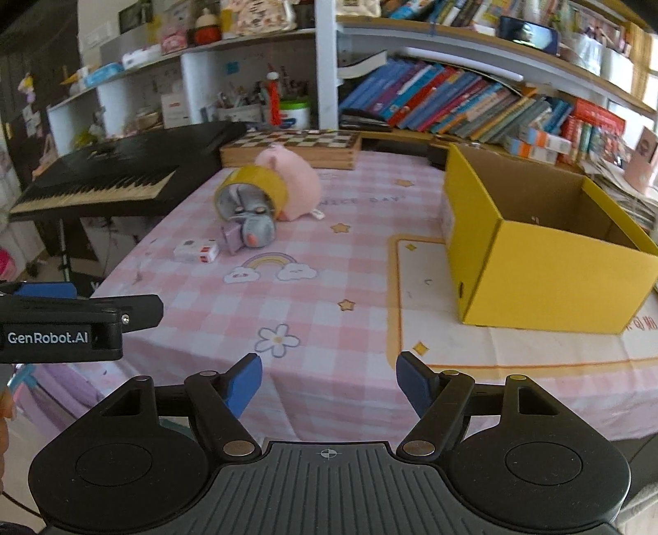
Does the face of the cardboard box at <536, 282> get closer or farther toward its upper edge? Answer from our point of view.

Closer

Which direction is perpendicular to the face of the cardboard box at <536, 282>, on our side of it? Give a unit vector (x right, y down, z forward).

(-0.17, 0.62, -0.76)

